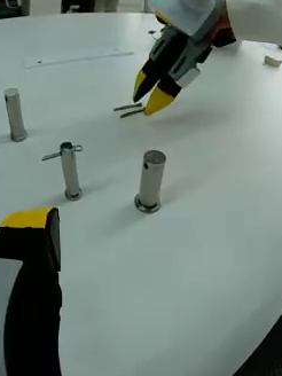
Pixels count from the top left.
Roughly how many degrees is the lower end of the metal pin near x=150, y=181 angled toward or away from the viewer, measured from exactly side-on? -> 47° away
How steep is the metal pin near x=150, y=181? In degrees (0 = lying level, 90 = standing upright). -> 89°
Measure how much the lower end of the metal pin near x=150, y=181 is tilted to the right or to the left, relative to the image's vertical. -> 11° left
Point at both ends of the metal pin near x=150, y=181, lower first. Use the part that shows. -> x=145, y=212 and x=156, y=150
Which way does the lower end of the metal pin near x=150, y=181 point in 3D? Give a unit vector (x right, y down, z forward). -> (-0.11, 0.66, 0.75)
